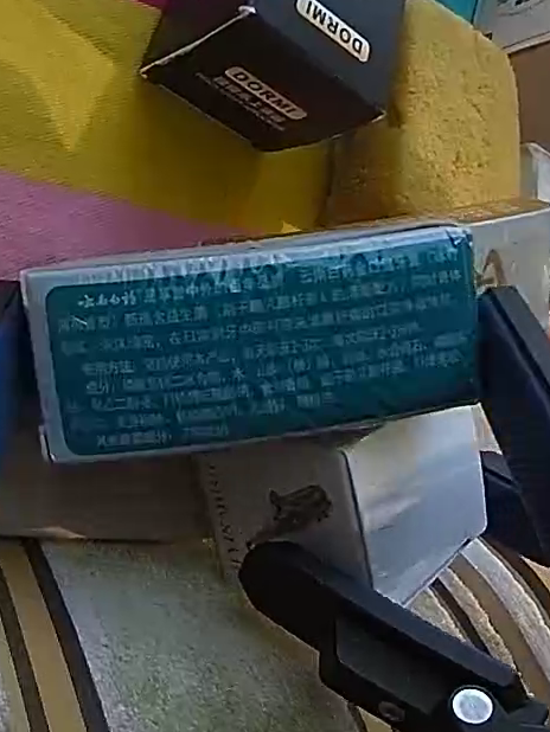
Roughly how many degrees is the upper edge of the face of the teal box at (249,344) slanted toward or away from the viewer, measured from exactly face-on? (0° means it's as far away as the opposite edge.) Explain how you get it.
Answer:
Normal (right, down, forward): (0.10, 0.18, -0.98)
Result: 9 deg toward
